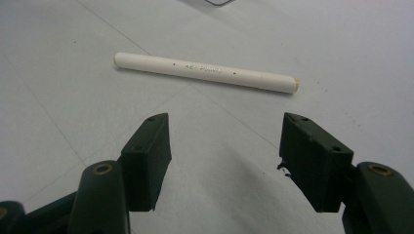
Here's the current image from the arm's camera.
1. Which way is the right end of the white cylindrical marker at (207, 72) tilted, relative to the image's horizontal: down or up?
down
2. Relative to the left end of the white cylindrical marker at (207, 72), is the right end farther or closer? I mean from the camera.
closer
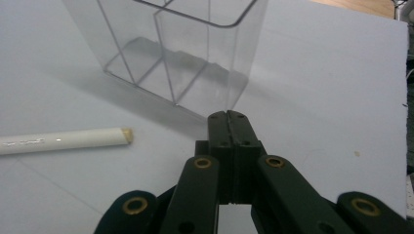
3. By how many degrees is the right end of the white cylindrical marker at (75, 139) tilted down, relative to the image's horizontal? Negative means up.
-5
